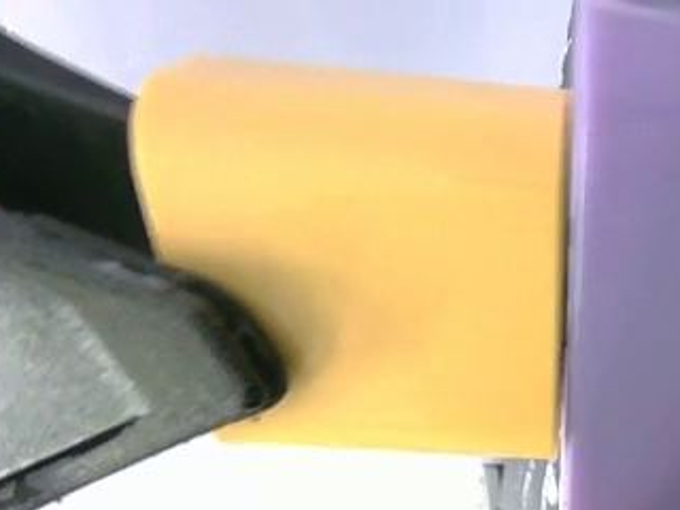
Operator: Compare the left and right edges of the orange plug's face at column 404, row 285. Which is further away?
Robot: Left
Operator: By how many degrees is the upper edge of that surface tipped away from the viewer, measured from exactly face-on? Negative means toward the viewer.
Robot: -20
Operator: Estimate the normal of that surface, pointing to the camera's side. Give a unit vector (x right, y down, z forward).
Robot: [-0.27, 0.31, -0.91]
